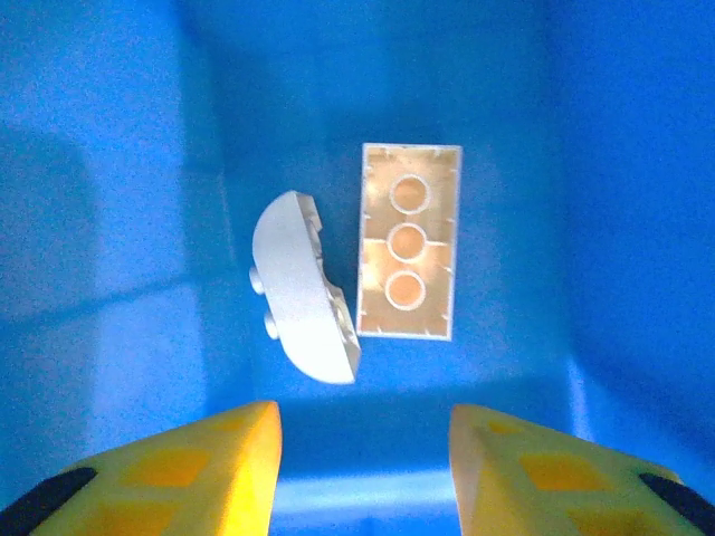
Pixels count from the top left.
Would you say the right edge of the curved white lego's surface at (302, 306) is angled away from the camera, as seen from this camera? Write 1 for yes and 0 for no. 0
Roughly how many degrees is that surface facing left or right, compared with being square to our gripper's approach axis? 5° left
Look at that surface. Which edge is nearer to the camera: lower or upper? the upper edge
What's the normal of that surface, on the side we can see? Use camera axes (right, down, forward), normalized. x=-0.10, y=0.11, z=-0.99
